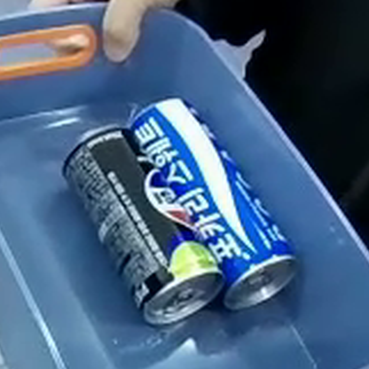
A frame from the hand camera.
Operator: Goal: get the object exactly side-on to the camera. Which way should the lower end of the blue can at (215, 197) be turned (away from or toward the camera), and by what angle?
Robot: turn it 24 deg away from the camera
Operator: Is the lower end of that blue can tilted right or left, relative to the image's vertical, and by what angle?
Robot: 33 deg right
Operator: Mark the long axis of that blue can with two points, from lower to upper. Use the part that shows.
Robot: (274, 294) and (152, 103)
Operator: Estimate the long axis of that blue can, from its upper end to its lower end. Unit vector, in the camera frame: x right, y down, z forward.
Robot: [0.48, 0.77, -0.43]
